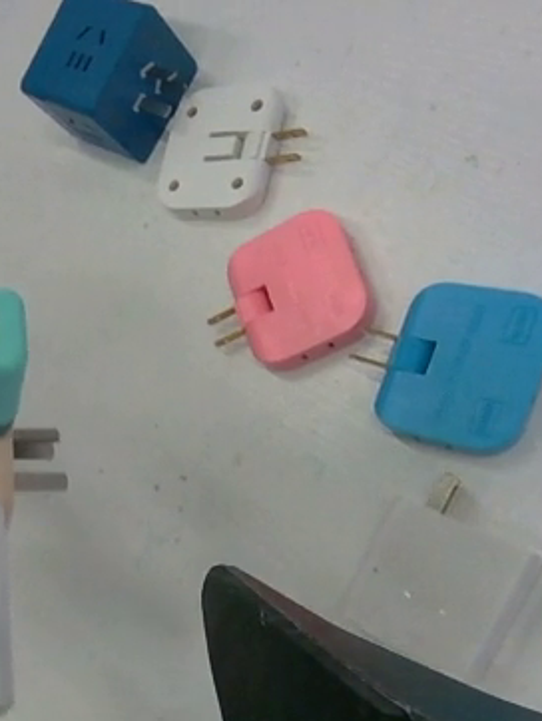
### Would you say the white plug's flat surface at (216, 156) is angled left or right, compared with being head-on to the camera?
left

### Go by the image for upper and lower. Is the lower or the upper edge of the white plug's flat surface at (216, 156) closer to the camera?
lower

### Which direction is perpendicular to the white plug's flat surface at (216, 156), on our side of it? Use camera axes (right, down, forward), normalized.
x=-0.33, y=-0.26, z=-0.91

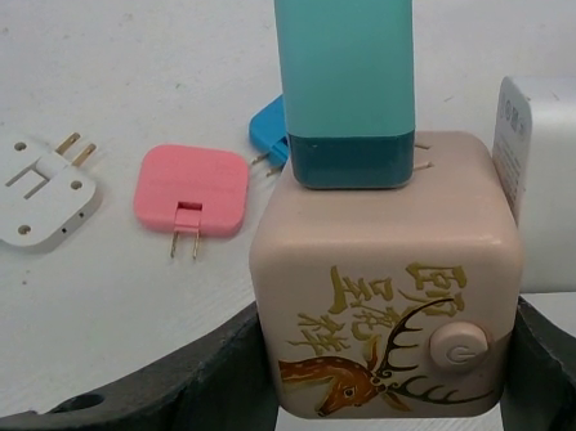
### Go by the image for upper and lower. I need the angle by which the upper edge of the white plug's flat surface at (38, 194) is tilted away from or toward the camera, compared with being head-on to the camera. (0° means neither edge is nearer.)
away by 25 degrees

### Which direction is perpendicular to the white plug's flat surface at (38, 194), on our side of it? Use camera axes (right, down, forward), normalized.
x=0.08, y=-0.38, z=-0.92

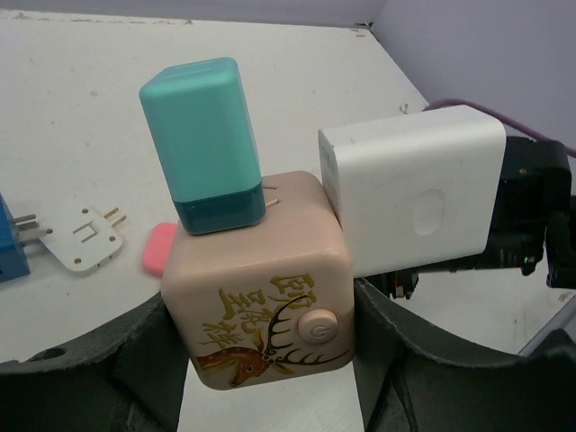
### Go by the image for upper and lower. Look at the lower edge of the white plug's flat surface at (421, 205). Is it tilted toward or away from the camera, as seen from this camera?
away

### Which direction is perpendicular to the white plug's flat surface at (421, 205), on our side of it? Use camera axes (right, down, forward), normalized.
x=0.10, y=0.43, z=-0.90

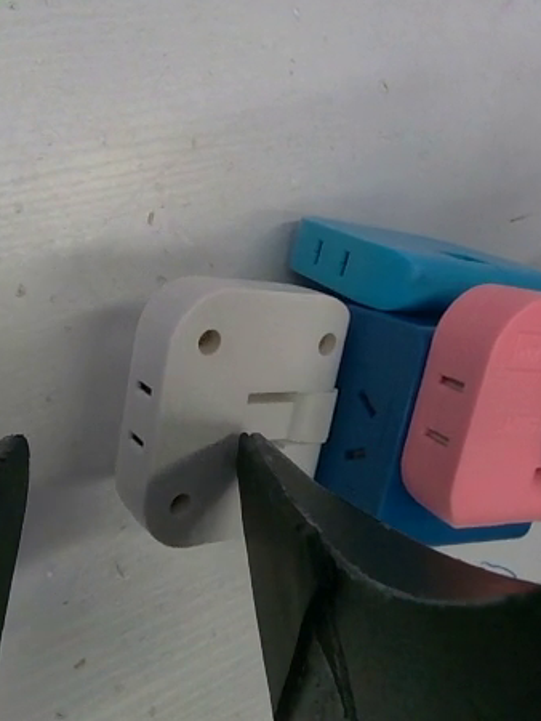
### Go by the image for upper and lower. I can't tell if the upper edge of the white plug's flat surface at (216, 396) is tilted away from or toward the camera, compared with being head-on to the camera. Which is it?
toward

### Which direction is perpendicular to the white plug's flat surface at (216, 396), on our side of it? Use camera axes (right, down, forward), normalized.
x=0.57, y=0.30, z=-0.77

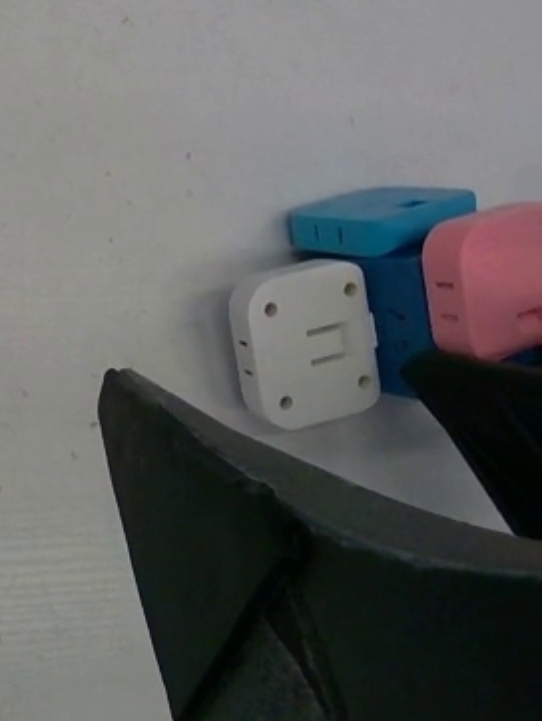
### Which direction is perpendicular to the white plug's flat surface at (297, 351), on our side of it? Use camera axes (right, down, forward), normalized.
x=0.45, y=0.25, z=-0.85

